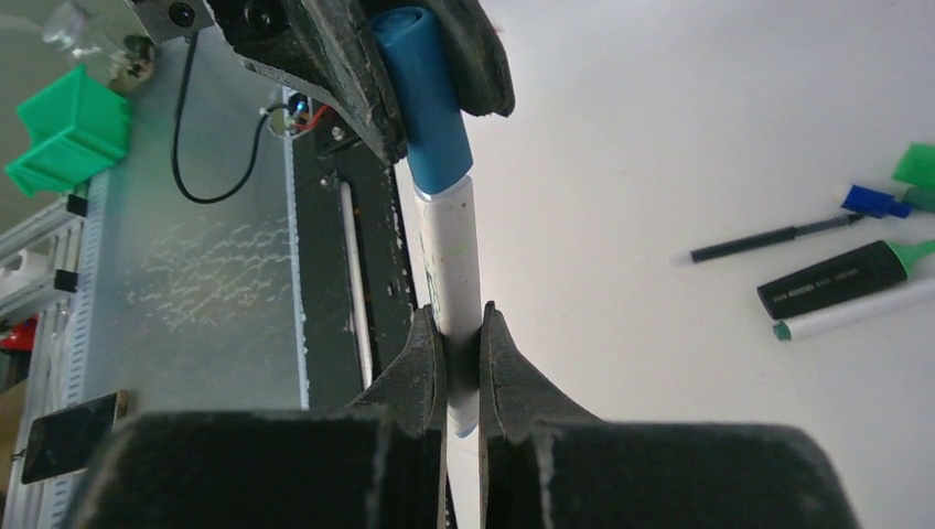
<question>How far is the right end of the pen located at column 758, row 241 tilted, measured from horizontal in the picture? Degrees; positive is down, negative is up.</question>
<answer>-14</answer>
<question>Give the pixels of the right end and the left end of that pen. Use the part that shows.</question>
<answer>column 863, row 215 and column 671, row 262</answer>
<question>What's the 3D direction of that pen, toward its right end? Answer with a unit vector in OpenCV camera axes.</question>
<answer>x=0.90, y=-0.25, z=-0.35</answer>
